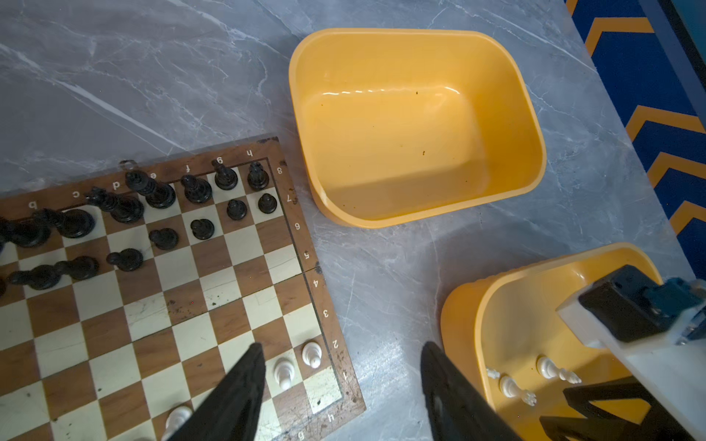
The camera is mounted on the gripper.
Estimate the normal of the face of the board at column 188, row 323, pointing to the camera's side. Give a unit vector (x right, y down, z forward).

x=0.28, y=-0.18, z=-0.94

